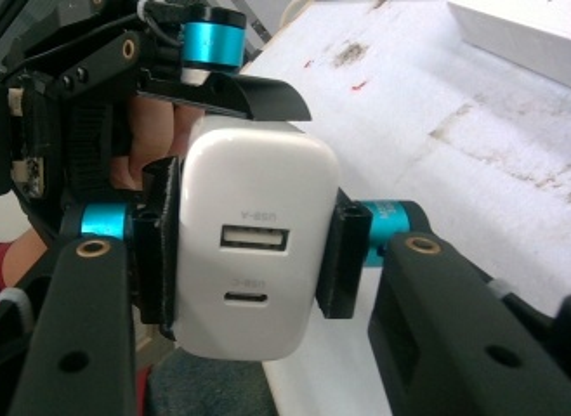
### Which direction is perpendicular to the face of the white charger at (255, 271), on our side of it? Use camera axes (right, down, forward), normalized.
(0.24, 0.34, -0.91)

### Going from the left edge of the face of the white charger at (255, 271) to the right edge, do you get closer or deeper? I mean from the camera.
deeper

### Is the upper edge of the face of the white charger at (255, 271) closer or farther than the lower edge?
closer

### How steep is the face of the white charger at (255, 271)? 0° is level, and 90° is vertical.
79 deg

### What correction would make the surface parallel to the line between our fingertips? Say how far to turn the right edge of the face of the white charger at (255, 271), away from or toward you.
turn it 2 deg toward me

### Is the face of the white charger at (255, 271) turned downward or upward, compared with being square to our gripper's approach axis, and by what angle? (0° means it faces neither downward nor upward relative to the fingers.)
2 deg down

